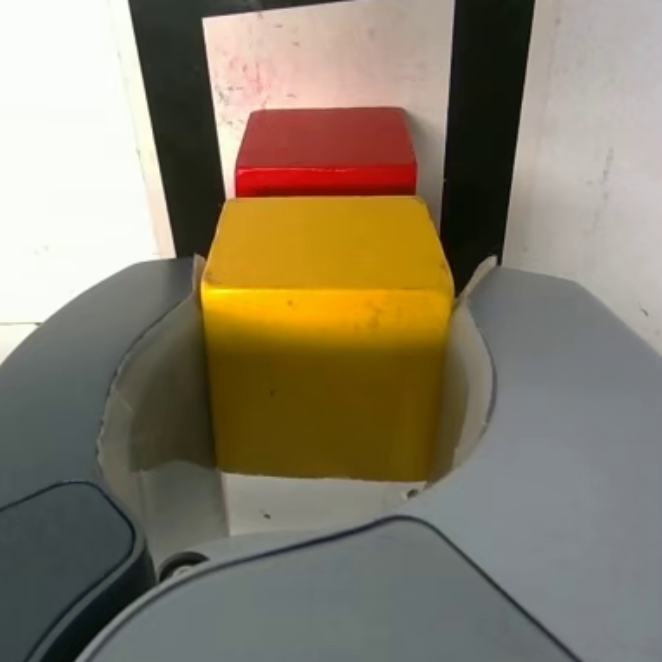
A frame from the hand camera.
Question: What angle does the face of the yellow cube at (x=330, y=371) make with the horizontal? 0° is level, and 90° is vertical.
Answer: 9 degrees

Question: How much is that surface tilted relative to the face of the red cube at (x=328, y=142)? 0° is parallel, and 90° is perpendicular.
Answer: 84 degrees

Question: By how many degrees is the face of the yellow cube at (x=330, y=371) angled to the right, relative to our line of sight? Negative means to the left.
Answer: 1

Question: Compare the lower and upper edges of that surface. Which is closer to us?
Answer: upper

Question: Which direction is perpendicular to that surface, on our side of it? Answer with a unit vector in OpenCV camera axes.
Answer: [0.01, 0.47, -0.88]

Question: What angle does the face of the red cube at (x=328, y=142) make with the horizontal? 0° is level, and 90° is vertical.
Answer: 88 degrees

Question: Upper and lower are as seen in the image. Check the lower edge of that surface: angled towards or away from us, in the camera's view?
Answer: towards

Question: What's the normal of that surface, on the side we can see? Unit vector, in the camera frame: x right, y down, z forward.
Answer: [0.02, -0.83, -0.56]

